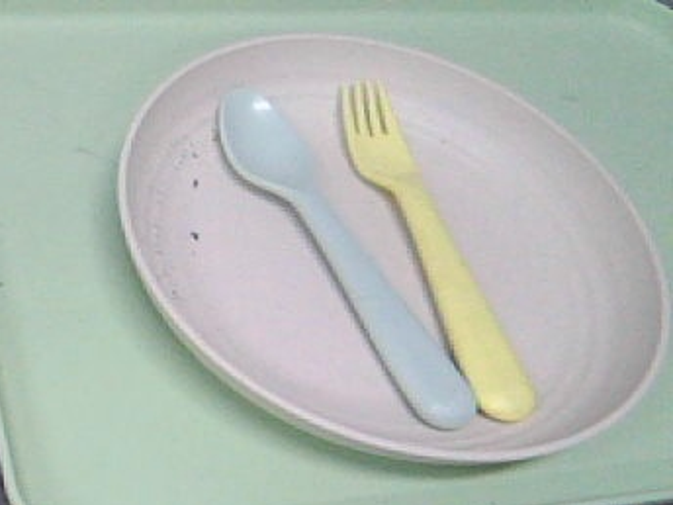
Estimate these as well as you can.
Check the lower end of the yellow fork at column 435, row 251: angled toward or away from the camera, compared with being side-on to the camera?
toward
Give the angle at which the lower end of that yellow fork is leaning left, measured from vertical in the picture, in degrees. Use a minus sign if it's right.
-26
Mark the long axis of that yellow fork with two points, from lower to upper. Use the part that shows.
column 519, row 419 and column 352, row 83
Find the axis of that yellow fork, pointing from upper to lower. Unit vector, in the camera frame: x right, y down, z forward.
x=0.32, y=0.74, z=-0.60
